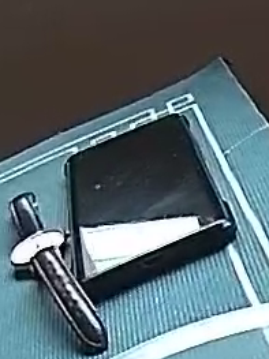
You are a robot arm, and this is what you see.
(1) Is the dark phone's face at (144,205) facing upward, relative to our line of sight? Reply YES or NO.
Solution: YES
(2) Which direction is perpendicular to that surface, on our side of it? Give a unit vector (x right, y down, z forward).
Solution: x=-0.35, y=-0.86, z=-0.38
